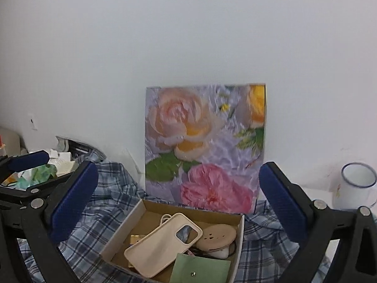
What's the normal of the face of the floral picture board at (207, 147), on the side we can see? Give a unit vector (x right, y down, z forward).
x=-0.40, y=0.16, z=-0.90
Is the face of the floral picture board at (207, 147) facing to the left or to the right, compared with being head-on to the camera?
left
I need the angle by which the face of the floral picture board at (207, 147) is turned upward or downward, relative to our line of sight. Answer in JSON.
{"direction": "down", "degrees": 11}
